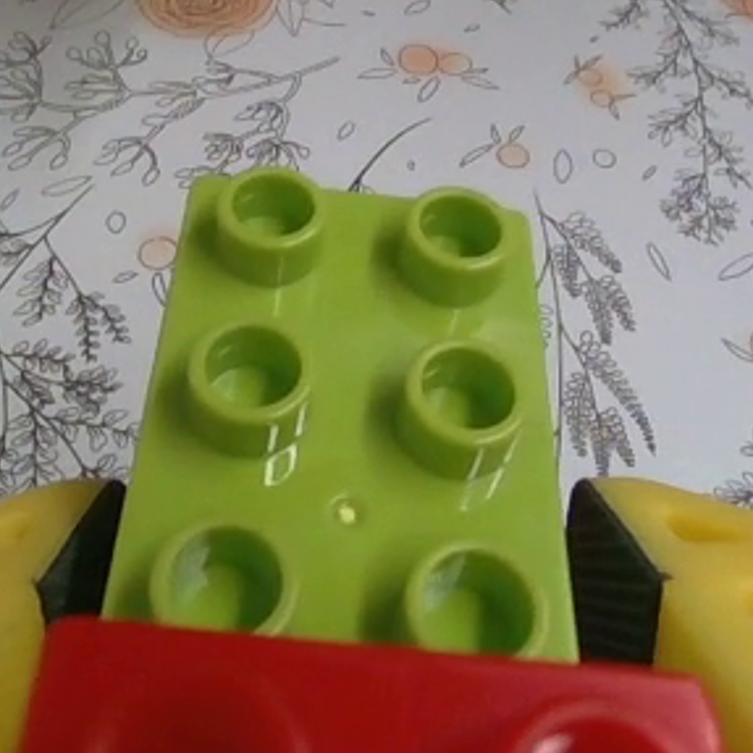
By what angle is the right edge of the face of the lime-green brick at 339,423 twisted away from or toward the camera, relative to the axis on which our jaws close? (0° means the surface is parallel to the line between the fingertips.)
away from the camera by 4°

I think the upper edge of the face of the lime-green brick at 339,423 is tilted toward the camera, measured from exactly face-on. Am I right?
no

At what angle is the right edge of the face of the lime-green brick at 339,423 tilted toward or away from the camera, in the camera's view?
away from the camera by 3°

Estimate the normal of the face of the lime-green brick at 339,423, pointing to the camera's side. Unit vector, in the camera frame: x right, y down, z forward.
(0.08, -0.54, -0.84)

